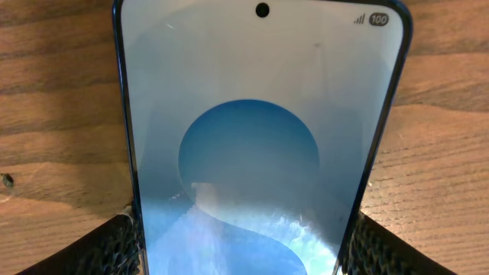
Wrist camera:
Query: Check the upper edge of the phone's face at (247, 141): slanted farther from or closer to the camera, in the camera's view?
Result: closer
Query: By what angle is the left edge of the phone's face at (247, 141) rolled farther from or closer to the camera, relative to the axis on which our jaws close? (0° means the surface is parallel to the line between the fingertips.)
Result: farther by 1°
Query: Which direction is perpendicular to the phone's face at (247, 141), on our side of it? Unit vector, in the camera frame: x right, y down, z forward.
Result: [-0.02, 0.38, -0.93]
